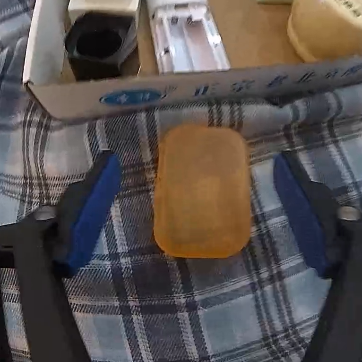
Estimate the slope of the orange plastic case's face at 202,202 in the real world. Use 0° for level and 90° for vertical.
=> 3°.
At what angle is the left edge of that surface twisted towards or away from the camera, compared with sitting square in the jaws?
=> 5° towards the camera.
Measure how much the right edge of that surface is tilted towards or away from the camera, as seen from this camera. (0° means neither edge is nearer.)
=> 7° away from the camera.
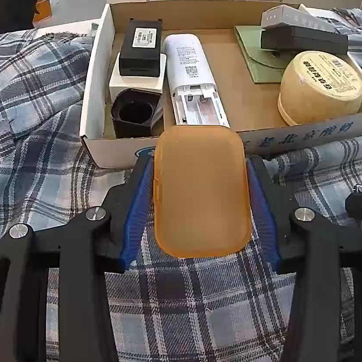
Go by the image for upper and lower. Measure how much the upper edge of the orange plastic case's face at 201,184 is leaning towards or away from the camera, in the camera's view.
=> 3° away from the camera.
